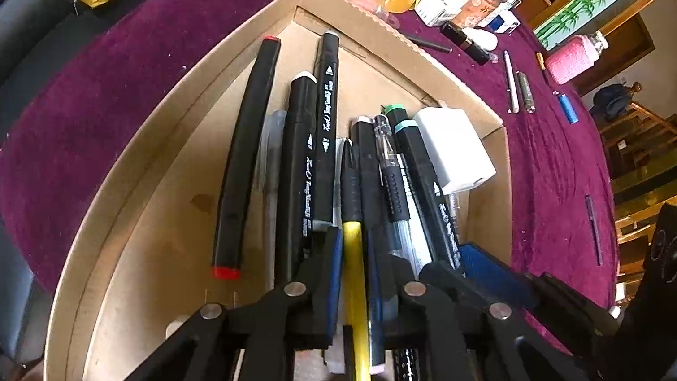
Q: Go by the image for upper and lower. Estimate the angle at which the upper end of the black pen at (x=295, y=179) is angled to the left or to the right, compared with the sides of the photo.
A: 4 deg right.
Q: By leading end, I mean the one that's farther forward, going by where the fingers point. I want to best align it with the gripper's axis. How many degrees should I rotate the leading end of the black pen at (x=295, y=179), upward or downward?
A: Turn it 50 deg down.
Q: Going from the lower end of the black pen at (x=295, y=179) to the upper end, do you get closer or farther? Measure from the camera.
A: Farther.
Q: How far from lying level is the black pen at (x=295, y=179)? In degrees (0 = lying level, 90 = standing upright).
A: 1 deg.
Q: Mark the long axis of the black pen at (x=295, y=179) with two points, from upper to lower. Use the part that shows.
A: (x=305, y=71) and (x=291, y=288)
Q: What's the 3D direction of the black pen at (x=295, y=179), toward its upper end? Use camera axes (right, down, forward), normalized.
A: (0.00, -0.94, 0.33)
